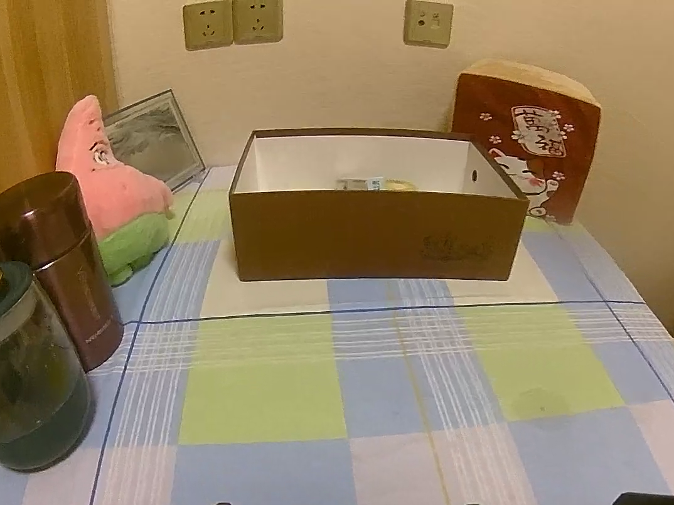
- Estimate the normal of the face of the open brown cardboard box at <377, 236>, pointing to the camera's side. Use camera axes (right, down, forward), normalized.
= [0.04, 0.55, -0.83]
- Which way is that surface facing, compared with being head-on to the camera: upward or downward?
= down
